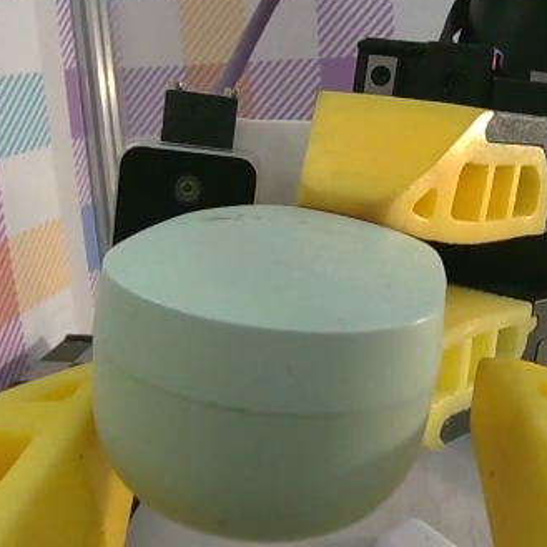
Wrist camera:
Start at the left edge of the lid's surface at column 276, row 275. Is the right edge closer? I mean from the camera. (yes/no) no
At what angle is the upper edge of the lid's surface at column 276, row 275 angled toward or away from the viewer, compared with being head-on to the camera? away from the viewer by 68°
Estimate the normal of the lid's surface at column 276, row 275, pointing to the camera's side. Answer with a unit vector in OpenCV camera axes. x=0.13, y=-0.92, z=-0.37
